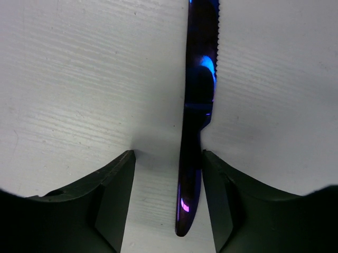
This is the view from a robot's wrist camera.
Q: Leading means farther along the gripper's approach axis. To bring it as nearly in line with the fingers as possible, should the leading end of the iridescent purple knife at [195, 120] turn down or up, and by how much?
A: turn it down by 61 degrees
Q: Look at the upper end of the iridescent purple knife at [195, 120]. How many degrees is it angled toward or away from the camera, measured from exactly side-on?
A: toward by 24 degrees
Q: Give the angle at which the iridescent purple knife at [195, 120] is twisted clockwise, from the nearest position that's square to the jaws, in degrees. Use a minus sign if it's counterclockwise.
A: 4
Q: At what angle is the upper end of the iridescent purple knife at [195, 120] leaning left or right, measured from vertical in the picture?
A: right by 6 degrees
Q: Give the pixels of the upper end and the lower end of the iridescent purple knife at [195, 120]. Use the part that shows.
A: [207, 0] and [183, 236]
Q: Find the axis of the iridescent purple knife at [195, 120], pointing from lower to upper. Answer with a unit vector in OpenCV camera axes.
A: (0.05, -0.94, -0.35)
